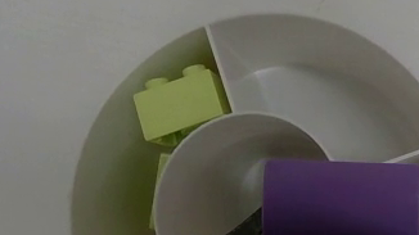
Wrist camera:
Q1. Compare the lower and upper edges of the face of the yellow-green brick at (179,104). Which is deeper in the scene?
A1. upper

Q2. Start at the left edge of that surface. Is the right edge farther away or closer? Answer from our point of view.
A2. closer

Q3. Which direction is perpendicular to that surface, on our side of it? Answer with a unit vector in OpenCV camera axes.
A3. [-0.31, -0.15, -0.94]

